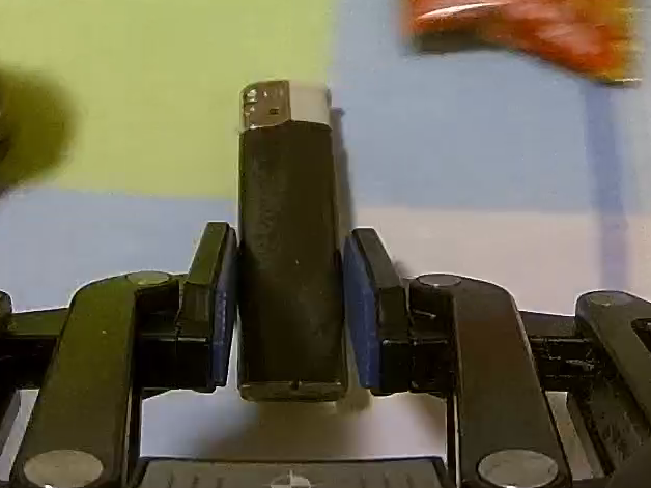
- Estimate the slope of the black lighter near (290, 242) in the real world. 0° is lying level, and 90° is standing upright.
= 6 deg
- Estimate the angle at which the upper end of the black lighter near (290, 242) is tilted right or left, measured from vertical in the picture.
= 1 deg left
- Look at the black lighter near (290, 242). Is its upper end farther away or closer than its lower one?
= Farther away
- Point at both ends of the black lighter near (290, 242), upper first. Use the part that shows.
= (287, 80) and (294, 402)
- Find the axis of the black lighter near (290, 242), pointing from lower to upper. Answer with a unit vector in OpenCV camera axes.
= (-0.05, -0.86, 0.51)
